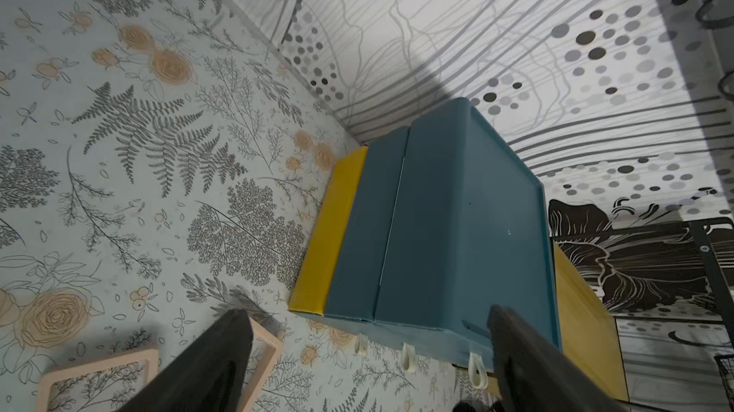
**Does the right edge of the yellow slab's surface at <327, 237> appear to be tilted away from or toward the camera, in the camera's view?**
Toward.

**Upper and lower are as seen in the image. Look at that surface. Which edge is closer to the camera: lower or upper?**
Lower.

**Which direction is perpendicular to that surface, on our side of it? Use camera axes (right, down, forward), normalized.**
[-0.73, -0.45, -0.52]

